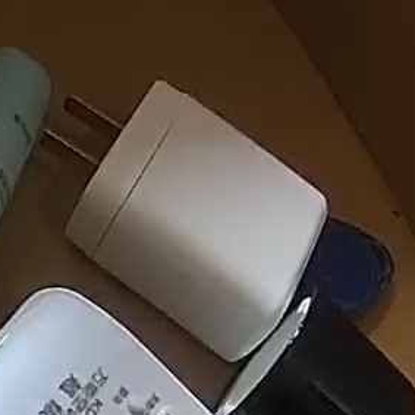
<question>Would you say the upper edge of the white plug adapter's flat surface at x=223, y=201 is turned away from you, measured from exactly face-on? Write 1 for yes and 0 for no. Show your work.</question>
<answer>Normal (right, down, forward): (0.36, -0.50, -0.78)
Result: 1</answer>
